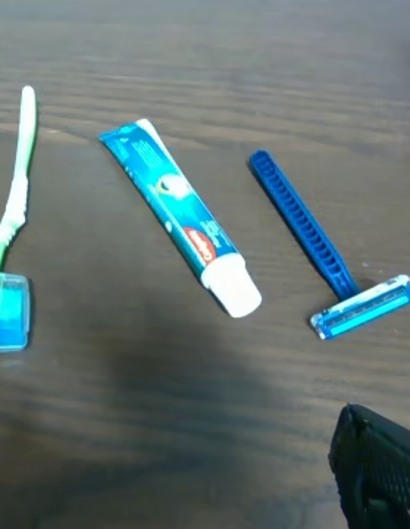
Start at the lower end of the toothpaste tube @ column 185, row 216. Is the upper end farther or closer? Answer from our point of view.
Farther.

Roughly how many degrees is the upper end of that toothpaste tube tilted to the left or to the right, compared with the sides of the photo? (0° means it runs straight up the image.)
34° left.

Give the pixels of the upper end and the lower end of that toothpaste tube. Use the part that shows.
column 121, row 120 and column 249, row 313

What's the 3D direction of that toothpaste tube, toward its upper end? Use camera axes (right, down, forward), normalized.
x=-0.48, y=-0.76, z=0.44

